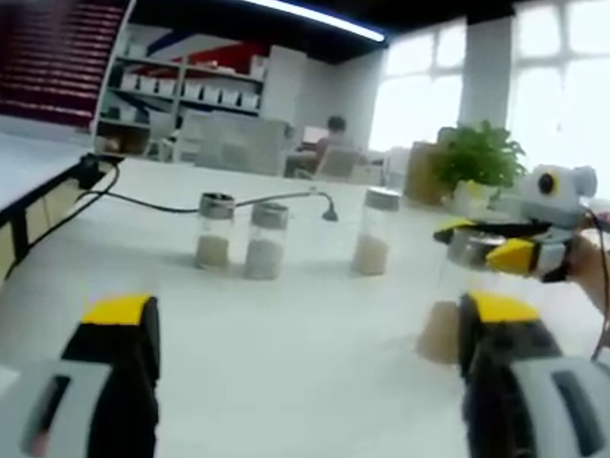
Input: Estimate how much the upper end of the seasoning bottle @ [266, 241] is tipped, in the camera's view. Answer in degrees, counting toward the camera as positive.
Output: 18
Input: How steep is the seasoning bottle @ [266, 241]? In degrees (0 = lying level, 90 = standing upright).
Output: 88°.
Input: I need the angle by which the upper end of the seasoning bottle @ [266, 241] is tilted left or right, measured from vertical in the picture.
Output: 8° right.
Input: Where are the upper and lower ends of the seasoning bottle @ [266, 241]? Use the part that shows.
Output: [272, 202] and [260, 280]
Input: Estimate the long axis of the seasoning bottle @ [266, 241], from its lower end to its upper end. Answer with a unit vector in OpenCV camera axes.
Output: x=0.16, y=-0.96, z=-0.25
